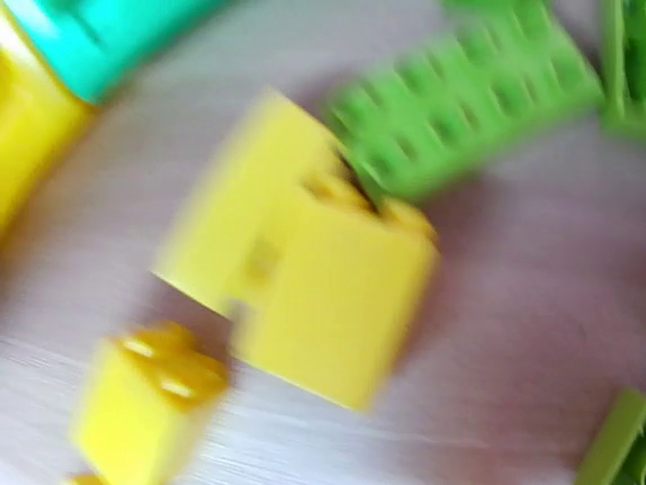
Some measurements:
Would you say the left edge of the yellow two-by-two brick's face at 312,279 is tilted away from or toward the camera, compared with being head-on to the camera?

away from the camera

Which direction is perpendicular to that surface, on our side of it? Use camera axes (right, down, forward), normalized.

[-0.29, -0.07, -0.95]

